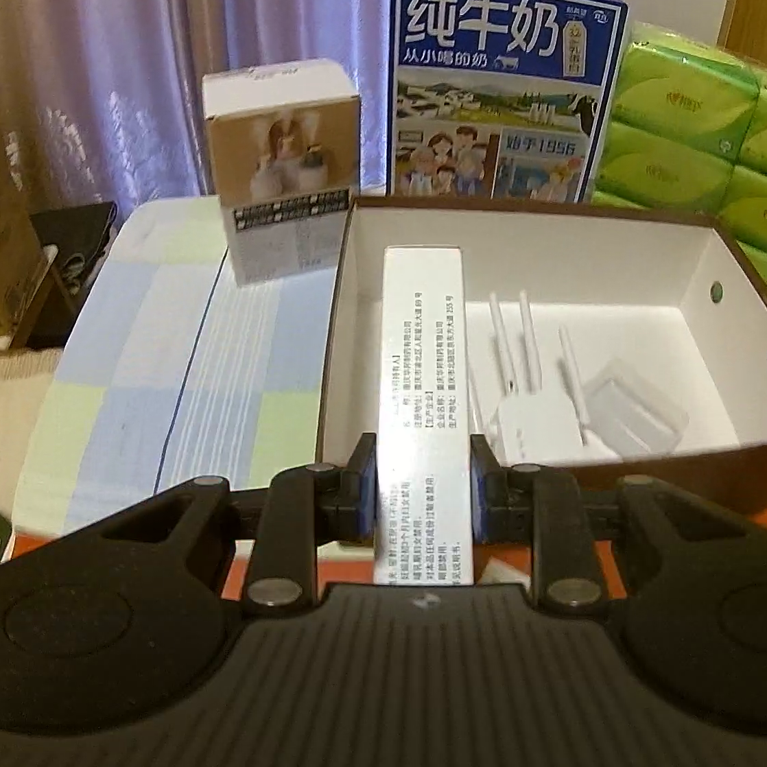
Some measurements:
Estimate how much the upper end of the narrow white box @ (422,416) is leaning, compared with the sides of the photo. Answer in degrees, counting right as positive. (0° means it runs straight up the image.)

0

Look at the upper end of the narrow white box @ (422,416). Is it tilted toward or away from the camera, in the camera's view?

Away from the camera

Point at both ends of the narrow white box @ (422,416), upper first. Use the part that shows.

(422,247) and (423,585)

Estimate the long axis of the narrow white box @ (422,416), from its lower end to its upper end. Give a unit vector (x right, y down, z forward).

(0.03, -0.91, 0.41)

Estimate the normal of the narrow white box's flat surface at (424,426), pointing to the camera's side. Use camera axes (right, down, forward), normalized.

(-0.06, -0.41, -0.91)

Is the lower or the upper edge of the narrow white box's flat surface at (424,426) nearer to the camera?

The lower edge

